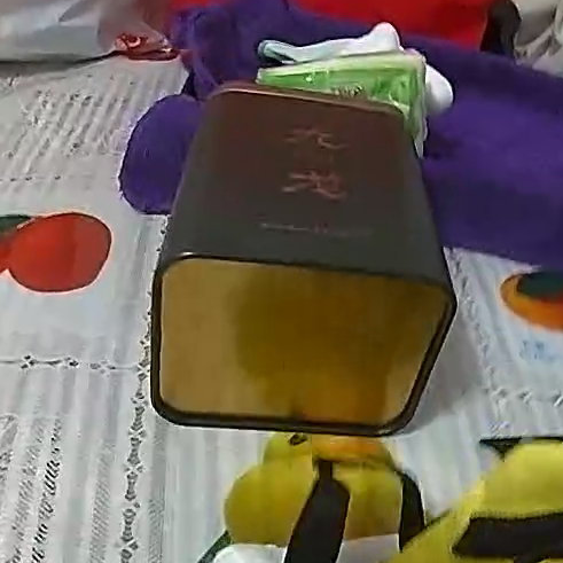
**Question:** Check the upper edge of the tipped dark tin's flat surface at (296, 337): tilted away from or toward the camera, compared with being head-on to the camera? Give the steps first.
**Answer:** Normal (right, down, forward): (0.00, 0.60, -0.80)
Result: Toward.

